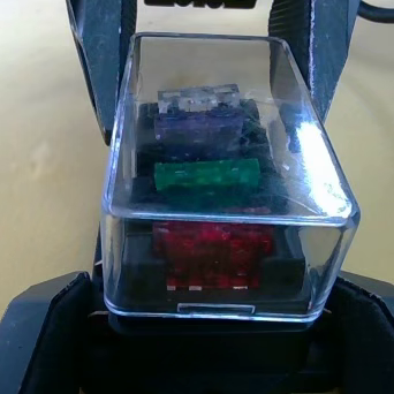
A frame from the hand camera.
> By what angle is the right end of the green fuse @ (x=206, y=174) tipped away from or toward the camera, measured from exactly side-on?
4 deg away
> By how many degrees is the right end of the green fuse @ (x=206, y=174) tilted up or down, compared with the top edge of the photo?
3 deg up
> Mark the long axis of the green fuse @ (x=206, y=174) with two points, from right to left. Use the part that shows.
(x=259, y=172) and (x=155, y=176)
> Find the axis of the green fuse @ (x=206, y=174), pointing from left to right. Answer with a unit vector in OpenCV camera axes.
[1.00, -0.04, 0.04]
